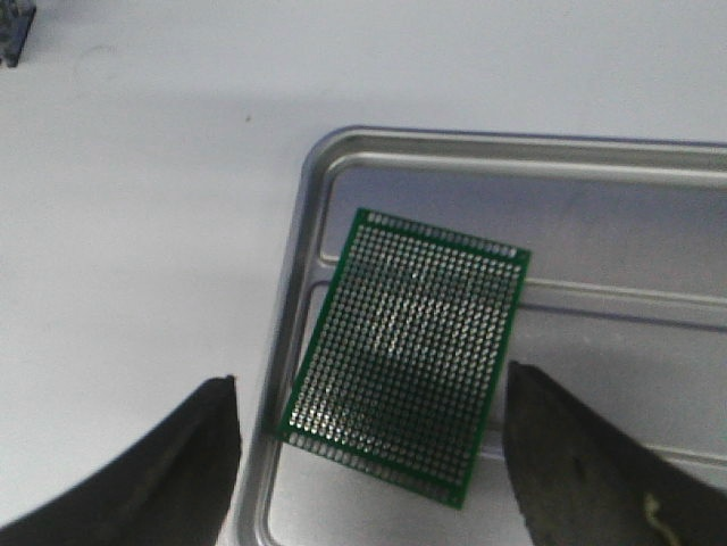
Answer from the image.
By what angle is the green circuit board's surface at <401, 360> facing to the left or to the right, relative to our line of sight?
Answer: 5 degrees left
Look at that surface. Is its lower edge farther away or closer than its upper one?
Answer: closer
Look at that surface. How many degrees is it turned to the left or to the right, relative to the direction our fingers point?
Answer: 10 degrees left
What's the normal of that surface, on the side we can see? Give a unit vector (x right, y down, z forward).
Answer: [-0.15, -0.30, -0.94]
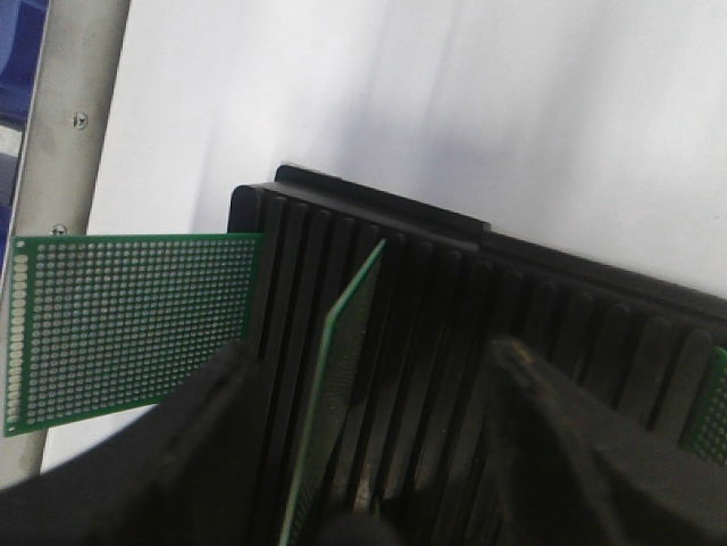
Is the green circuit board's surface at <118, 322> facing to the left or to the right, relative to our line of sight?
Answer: right
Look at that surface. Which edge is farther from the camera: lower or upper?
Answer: lower
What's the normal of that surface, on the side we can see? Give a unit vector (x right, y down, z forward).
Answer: [0.67, 0.32, -0.67]
